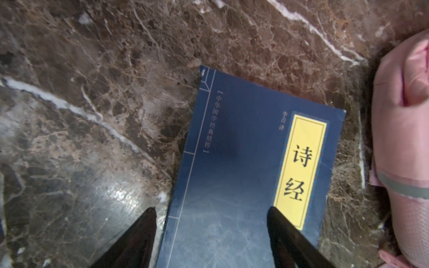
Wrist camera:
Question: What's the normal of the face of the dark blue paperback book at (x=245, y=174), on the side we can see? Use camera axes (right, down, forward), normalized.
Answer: (0.14, 0.04, -0.99)

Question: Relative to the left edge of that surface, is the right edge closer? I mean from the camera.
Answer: no

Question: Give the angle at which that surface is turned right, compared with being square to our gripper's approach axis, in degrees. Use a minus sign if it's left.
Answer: 7

